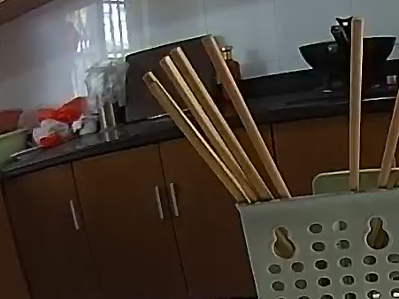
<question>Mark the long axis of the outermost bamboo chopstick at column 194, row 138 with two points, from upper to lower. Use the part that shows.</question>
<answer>column 145, row 74 and column 245, row 202</answer>
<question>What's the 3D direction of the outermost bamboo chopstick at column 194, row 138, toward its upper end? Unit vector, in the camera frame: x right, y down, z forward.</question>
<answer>[-0.62, -0.76, -0.19]</answer>
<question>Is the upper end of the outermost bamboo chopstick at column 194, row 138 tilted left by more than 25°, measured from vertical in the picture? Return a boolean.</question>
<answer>true</answer>
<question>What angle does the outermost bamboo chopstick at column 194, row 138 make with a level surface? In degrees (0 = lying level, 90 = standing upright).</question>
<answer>61°</answer>
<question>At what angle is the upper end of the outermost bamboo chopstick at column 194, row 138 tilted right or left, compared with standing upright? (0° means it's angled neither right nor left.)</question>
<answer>29° left</answer>
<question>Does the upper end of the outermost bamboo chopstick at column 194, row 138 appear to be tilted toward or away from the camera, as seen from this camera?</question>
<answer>toward</answer>
